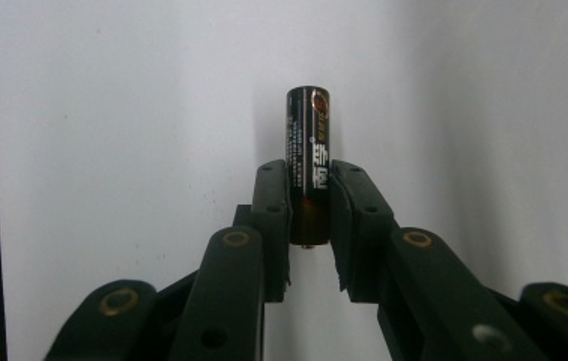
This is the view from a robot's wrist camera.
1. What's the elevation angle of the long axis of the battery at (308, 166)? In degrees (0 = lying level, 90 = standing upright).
1°
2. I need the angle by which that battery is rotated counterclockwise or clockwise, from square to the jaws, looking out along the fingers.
counterclockwise by 2°
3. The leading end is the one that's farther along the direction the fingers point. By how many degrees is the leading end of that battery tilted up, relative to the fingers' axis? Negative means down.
65
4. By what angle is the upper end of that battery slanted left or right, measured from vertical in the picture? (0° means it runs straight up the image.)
left by 2°
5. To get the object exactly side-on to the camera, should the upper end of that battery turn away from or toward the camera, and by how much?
turn it toward the camera by 10°
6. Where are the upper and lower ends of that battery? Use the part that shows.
(305, 86) and (311, 245)
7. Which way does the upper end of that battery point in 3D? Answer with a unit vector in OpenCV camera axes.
x=-0.03, y=-0.99, z=0.12
